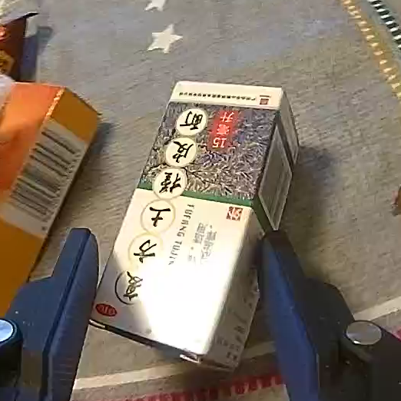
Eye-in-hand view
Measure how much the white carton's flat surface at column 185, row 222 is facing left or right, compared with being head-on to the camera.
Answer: 20 deg left.
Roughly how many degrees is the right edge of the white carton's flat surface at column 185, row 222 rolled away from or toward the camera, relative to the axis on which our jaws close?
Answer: 20 deg toward the camera.
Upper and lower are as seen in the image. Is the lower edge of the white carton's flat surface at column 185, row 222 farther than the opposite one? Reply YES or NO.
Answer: NO
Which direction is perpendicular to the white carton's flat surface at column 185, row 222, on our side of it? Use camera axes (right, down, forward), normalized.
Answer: x=-0.30, y=-0.40, z=-0.87
